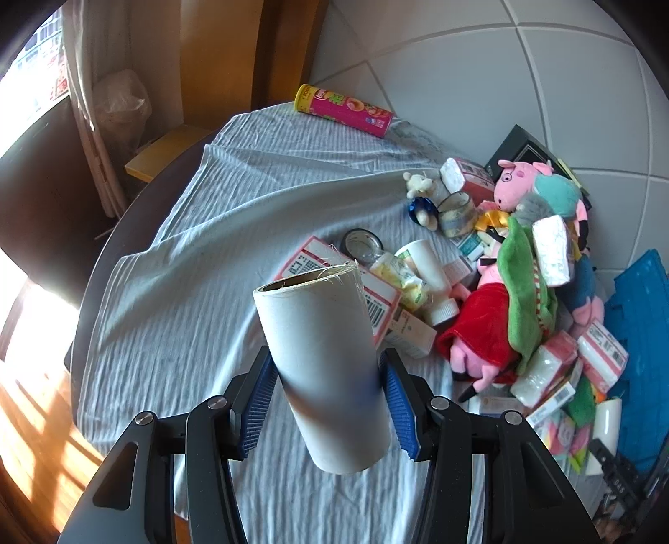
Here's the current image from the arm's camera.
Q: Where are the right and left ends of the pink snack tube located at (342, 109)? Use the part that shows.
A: (389, 126) and (295, 97)
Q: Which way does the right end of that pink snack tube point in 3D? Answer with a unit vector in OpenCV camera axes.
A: (0.94, 0.33, 0.07)
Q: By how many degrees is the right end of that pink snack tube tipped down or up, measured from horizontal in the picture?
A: down by 17 degrees
